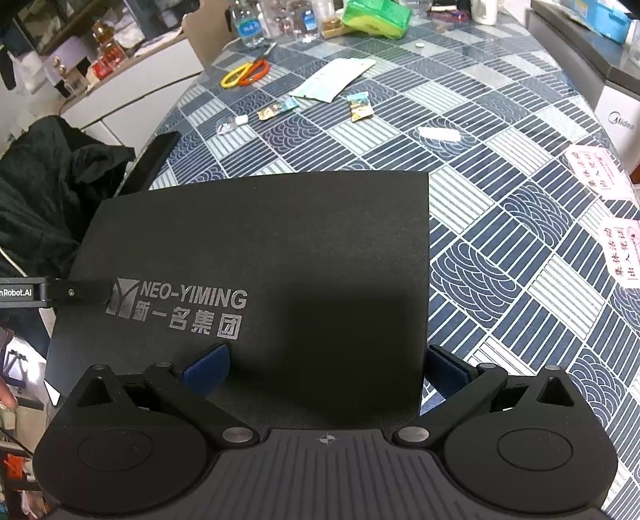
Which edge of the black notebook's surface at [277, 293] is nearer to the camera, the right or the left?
right
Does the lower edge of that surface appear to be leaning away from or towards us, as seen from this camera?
towards
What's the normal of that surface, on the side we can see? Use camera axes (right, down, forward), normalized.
(-0.28, -0.40, -0.88)
